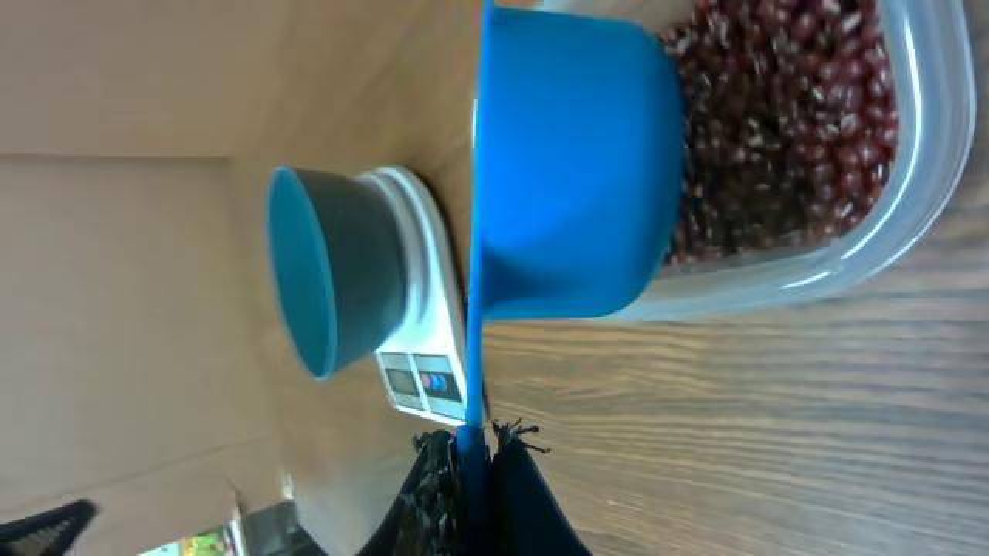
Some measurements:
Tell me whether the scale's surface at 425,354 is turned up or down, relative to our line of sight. down
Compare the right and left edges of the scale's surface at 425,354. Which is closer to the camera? right
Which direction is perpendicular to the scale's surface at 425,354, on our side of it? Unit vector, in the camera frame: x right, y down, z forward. (-0.78, 0.24, -0.58)
